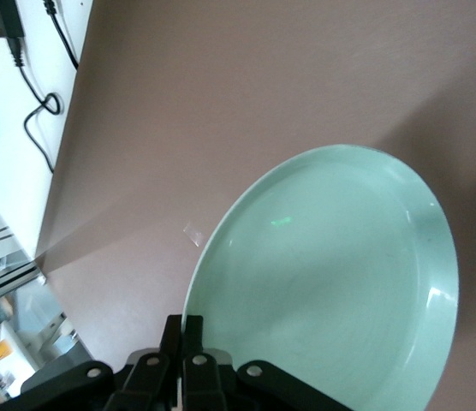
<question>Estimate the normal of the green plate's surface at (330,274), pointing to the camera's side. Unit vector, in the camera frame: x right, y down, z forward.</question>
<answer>(0.32, 0.19, -0.93)</answer>
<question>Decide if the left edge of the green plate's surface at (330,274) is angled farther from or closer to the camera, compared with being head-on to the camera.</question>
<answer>closer</answer>
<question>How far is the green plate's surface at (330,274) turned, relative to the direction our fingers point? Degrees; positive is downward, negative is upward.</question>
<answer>7</answer>
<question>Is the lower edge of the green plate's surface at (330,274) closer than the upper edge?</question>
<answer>nope</answer>
